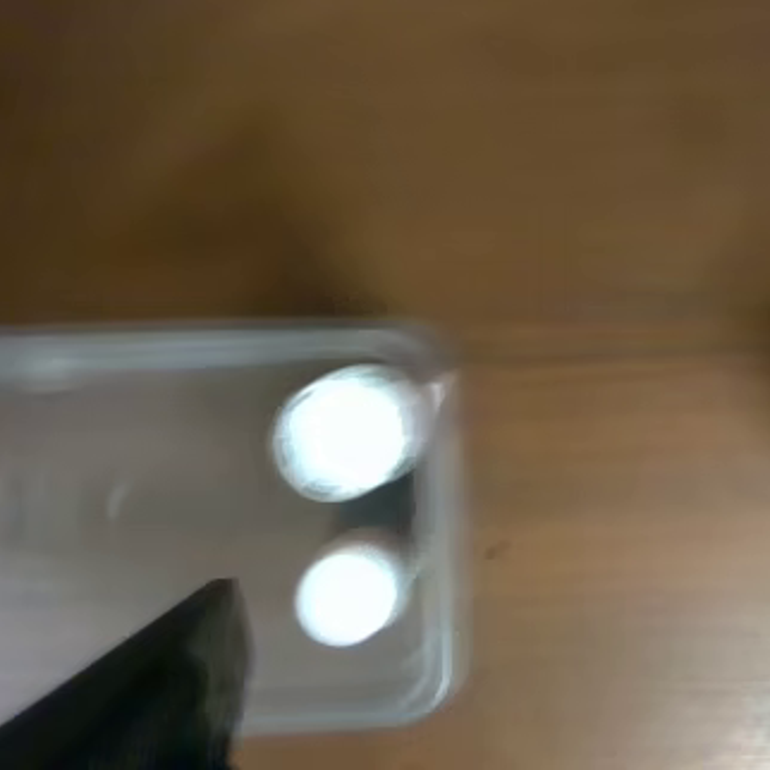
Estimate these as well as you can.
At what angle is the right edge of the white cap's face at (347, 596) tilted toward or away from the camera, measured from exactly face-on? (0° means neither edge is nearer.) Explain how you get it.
Normal (right, down, forward): (-0.04, 0.05, -1.00)
Result: 5° toward

